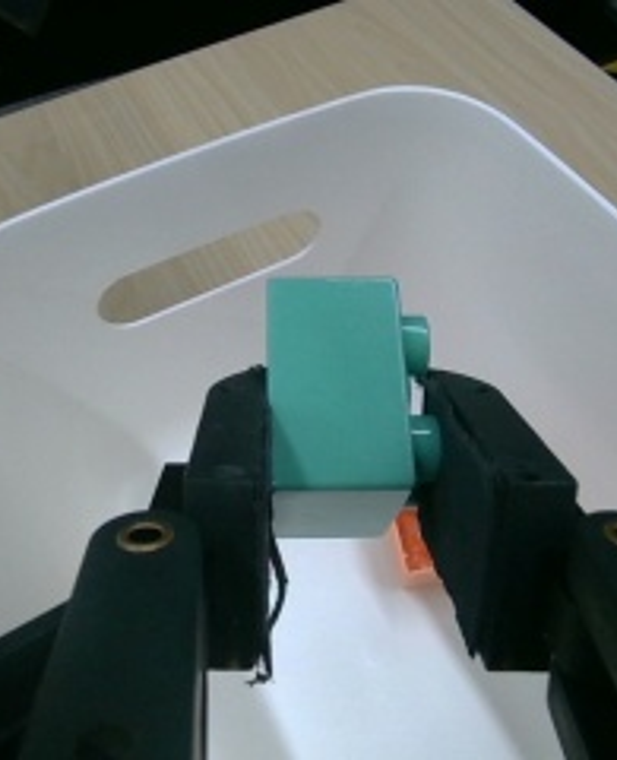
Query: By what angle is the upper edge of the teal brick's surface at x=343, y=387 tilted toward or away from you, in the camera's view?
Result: 23 deg away
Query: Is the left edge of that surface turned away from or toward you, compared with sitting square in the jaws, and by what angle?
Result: 4 deg away
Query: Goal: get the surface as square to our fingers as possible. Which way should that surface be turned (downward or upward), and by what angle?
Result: turn it 42 deg down
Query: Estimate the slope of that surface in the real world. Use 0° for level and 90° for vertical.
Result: 8 deg
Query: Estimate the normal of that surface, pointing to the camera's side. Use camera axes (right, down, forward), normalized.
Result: [-0.03, -0.40, -0.91]
